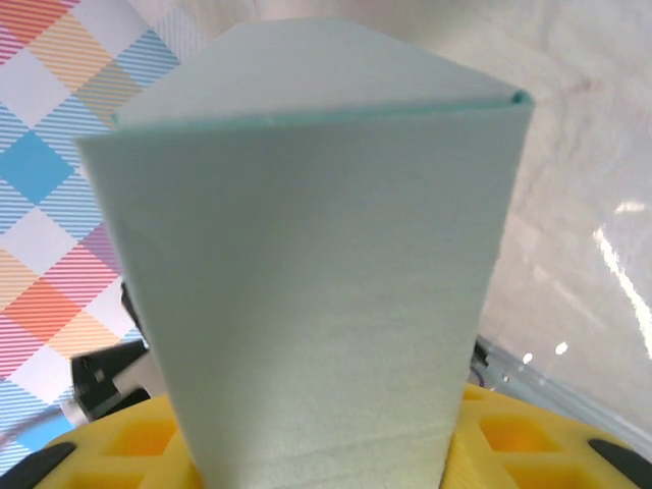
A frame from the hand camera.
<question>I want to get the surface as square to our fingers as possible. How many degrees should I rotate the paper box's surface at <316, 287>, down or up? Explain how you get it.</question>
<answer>Normal (right, down, forward): x=0.12, y=0.44, z=-0.89
Fingers: x=-0.01, y=-0.44, z=0.90
Result: turn it 1 deg up</answer>
